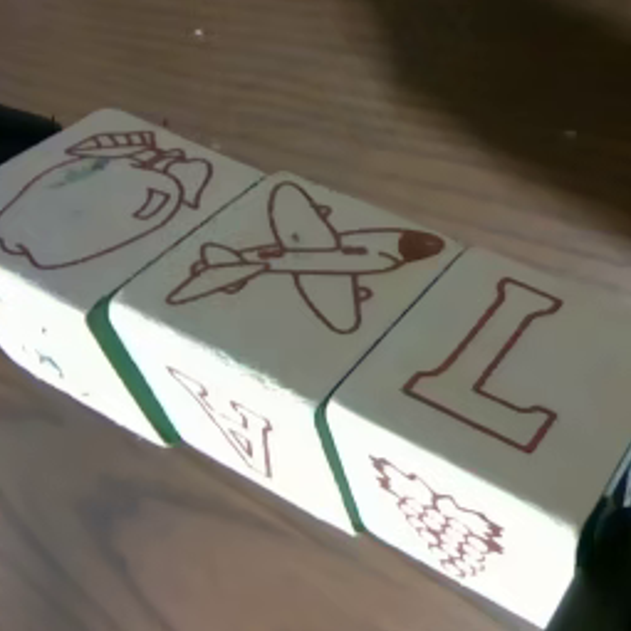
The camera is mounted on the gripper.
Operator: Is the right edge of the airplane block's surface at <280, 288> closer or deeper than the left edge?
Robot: closer
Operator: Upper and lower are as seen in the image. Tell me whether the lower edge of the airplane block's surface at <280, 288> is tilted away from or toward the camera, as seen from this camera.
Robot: toward
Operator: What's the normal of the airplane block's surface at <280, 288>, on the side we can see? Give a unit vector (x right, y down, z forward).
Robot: (-0.27, -0.61, -0.74)
